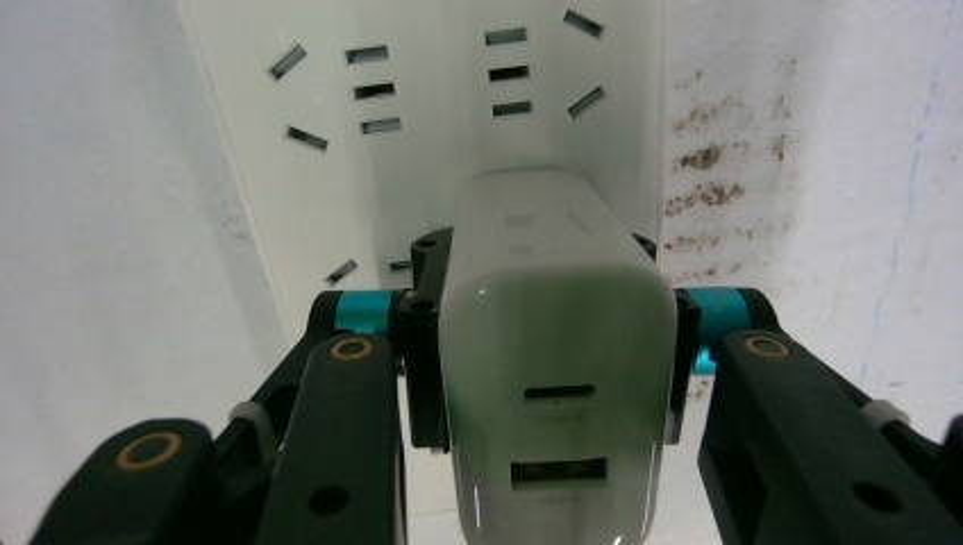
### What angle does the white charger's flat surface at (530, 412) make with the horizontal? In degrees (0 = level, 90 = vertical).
5°

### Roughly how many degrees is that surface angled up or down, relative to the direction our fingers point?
2° down

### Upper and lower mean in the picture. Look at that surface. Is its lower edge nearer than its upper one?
no

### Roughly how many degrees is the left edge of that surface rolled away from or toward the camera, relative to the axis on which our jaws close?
2° toward

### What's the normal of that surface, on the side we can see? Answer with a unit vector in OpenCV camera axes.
(0.04, 0.34, -0.94)

